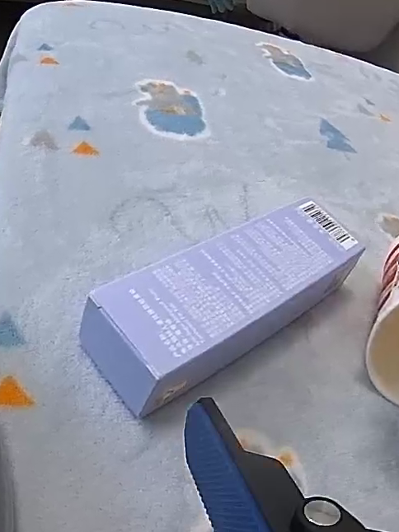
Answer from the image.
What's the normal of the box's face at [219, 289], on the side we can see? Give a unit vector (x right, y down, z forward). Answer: x=0.31, y=-0.67, z=-0.67
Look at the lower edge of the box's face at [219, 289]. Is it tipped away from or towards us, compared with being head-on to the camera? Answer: towards us
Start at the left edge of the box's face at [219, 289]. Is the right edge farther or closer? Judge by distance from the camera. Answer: farther
